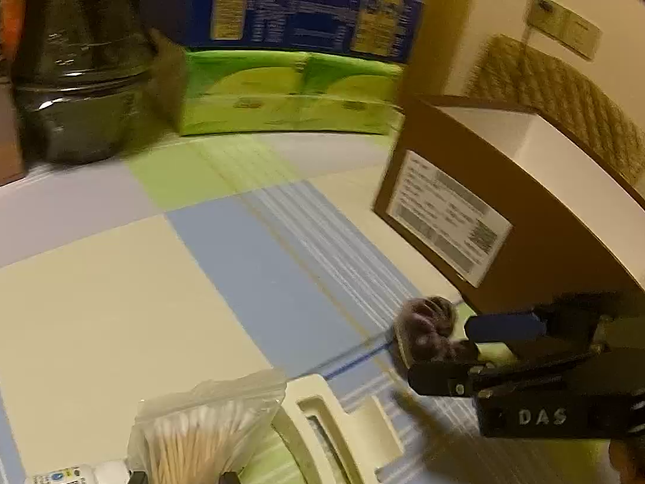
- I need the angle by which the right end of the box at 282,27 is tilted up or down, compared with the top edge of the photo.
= 2 degrees down
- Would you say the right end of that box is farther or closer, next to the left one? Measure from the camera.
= farther
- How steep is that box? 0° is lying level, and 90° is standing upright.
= 5 degrees
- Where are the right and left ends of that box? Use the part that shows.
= 420,42 and 142,34
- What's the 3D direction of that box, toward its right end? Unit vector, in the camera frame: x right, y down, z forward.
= (0.84, -0.19, 0.52)
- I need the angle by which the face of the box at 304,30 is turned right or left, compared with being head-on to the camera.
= 34 degrees right
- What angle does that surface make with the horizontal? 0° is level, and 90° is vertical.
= 89 degrees
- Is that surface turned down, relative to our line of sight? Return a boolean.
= true
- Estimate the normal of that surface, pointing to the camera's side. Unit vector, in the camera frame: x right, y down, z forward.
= (0.52, 0.63, -0.57)
